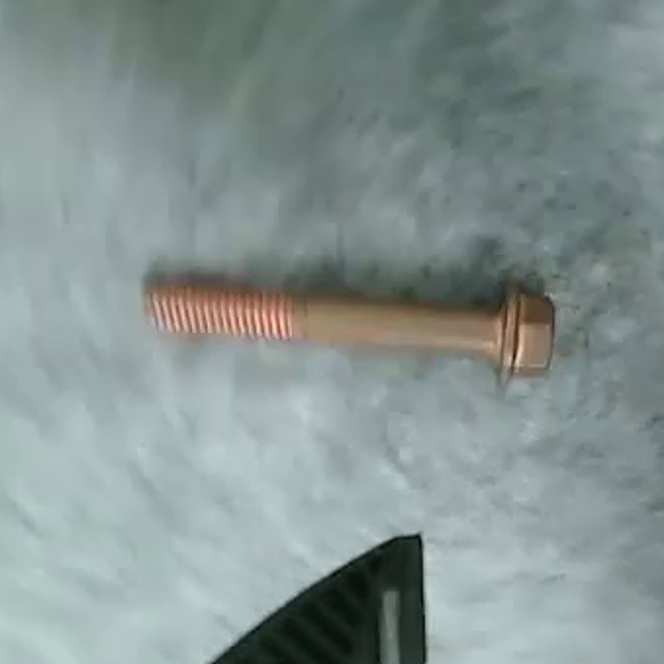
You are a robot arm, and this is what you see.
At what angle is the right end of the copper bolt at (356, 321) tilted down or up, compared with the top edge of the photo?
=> 6° down
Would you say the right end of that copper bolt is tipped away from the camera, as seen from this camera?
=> nope
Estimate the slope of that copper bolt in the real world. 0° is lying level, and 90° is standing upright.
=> 7°
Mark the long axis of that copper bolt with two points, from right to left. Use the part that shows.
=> (552, 341) and (145, 300)
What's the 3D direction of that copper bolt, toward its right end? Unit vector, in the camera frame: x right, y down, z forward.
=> [0.98, 0.09, -0.19]
